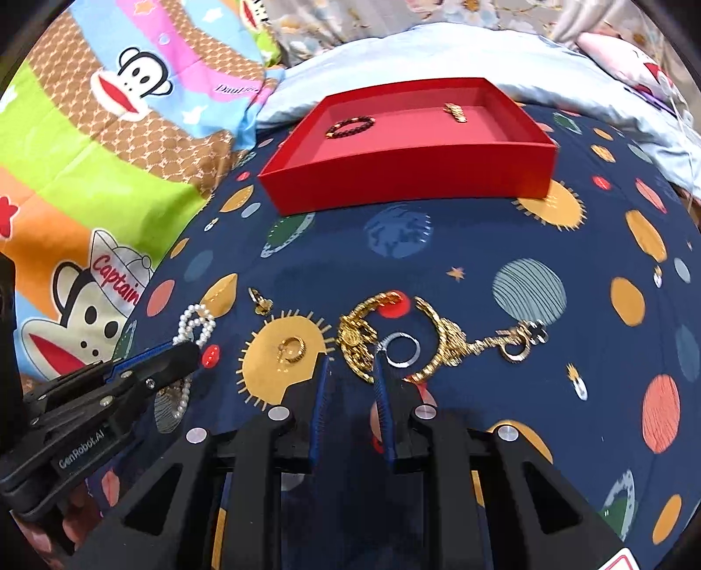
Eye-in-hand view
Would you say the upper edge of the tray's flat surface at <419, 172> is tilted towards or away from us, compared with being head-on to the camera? Towards.
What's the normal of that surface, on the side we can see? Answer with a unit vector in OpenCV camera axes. [-0.16, 0.84, -0.52]
